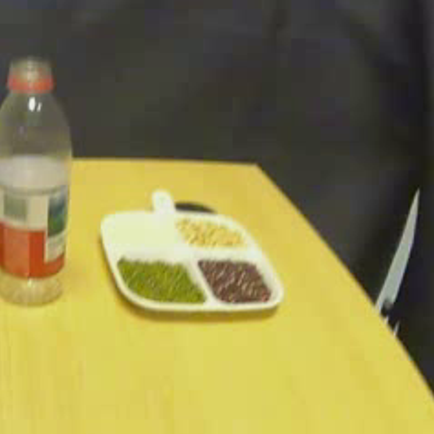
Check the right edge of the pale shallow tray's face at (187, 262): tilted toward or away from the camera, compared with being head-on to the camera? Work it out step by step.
Normal (right, down, forward): (0.15, -0.83, -0.53)
Result: away
